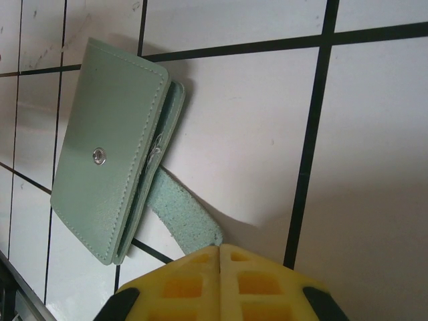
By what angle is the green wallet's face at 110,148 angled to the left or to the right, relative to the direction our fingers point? 38 deg left
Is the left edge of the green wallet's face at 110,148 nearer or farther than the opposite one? Farther
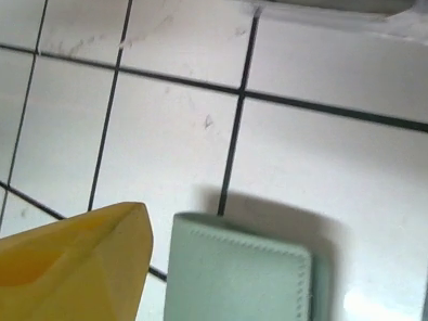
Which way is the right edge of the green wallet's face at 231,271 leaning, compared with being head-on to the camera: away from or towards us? Towards
